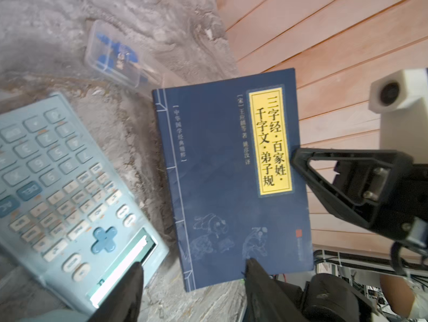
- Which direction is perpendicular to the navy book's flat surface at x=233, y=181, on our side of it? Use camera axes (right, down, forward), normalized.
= [0.14, 0.07, -0.99]
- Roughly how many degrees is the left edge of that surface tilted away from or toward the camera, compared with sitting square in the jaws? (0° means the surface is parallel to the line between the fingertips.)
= 1 degree toward
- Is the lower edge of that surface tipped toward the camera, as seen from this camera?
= No
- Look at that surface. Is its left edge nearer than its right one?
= Yes
